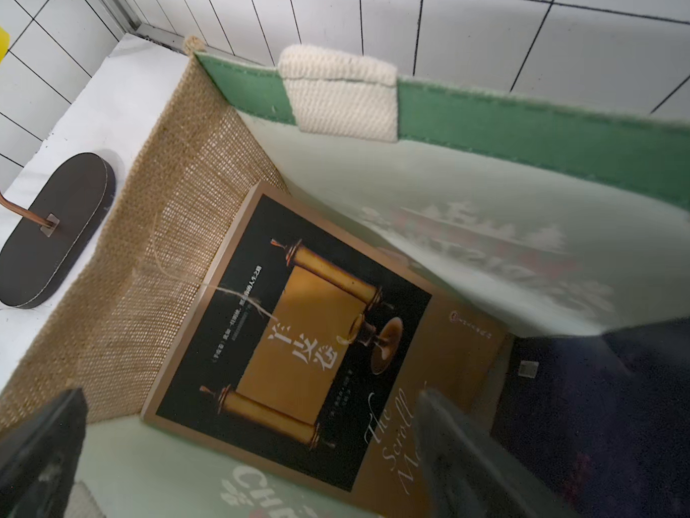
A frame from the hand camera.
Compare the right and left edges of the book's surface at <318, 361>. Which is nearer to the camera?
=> left
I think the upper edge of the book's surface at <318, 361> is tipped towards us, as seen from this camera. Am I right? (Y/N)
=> Y
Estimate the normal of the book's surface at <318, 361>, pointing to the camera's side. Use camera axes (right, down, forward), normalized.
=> x=0.50, y=0.15, z=-0.85
